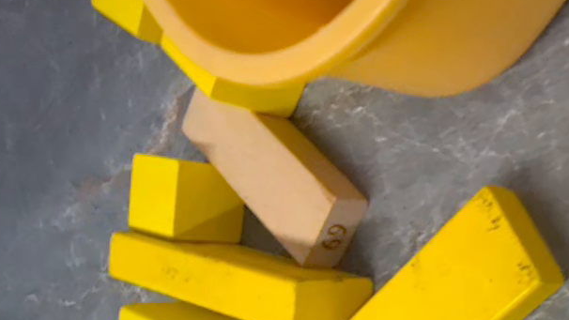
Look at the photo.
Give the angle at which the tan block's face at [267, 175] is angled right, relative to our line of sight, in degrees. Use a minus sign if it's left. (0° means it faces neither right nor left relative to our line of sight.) -52
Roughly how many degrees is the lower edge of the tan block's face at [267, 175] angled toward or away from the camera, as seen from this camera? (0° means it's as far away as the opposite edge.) 7 deg toward.
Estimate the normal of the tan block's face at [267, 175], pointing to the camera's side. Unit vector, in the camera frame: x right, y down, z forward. (-0.77, -0.10, -0.63)
